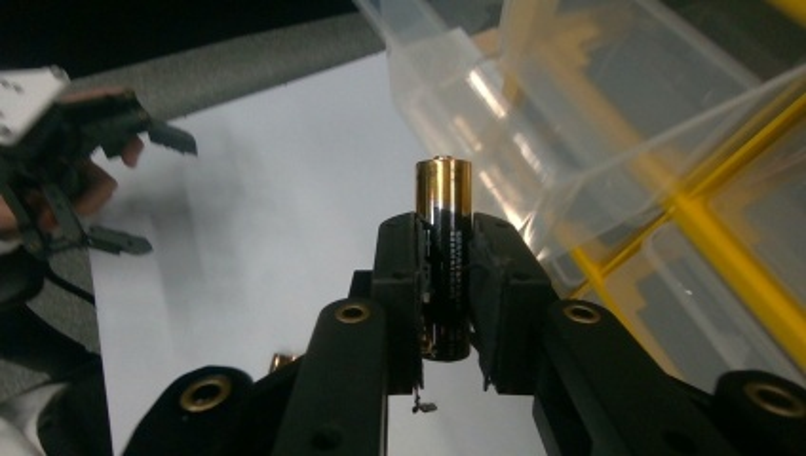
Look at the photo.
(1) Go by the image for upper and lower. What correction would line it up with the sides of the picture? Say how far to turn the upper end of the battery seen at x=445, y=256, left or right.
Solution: Turn it right by 1°.
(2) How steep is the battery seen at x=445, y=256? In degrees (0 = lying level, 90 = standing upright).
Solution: 24°.
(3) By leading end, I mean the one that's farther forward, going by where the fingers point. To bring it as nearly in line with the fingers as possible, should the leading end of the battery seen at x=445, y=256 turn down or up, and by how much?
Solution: Turn it down by 69°.
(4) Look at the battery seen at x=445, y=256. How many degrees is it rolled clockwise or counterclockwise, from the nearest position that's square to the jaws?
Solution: Counterclockwise by 1°.
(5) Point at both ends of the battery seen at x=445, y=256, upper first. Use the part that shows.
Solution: x=443, y=156 and x=447, y=359
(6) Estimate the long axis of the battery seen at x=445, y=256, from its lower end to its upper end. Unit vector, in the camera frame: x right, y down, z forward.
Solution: [-0.02, -1.00, 0.05]
